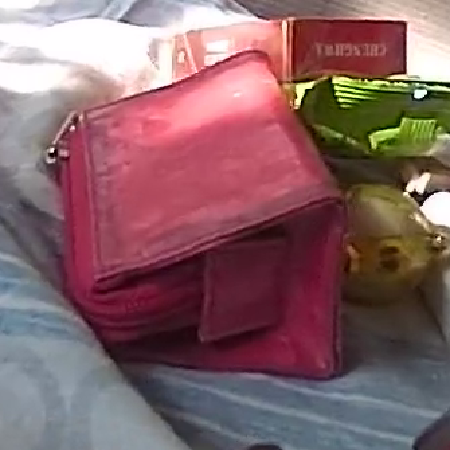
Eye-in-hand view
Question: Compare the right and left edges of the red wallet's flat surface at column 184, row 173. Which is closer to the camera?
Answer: Right

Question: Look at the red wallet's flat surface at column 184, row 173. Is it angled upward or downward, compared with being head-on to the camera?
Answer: Up

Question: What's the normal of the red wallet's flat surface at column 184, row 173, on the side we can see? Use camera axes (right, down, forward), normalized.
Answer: (-0.30, -0.80, -0.52)

